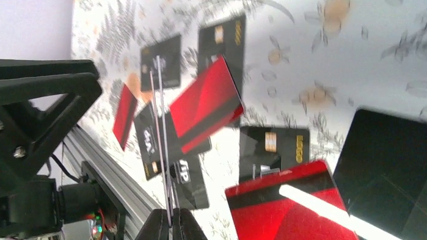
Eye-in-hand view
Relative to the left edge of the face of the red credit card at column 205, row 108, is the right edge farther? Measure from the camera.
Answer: No
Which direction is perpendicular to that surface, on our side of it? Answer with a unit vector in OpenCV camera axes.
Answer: x=-0.73, y=0.02, z=-0.69
